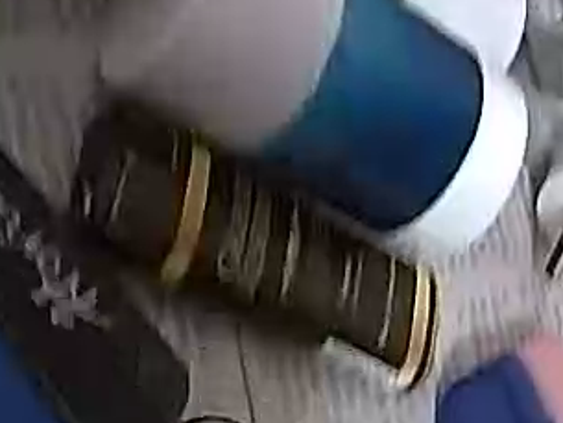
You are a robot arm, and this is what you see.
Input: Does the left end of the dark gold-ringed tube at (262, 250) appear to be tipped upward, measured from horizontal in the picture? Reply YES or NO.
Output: YES
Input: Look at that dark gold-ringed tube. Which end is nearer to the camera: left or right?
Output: The left end.
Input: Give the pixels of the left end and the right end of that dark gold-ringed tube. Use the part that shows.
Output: (77, 148) and (442, 352)
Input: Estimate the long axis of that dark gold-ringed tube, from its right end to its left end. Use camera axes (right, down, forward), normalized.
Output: x=-0.76, y=-0.41, z=-0.51
